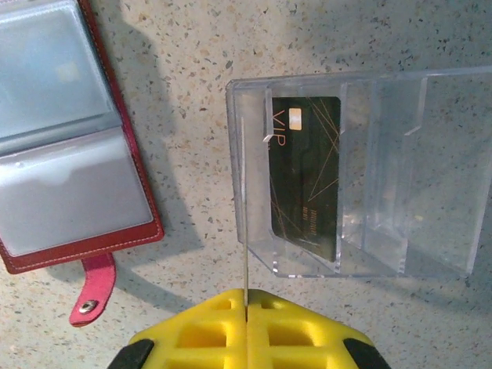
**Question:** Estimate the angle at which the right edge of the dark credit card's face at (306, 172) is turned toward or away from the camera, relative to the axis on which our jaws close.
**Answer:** toward the camera by 43°

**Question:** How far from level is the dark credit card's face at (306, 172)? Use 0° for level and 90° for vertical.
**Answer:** 47°

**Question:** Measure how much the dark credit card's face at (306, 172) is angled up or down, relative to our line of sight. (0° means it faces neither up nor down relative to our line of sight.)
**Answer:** down by 17°

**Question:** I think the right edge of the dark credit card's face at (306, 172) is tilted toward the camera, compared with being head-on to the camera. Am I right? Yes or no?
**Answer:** yes

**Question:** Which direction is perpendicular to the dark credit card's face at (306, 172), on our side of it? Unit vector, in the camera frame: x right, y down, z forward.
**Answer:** x=-0.68, y=0.28, z=-0.68

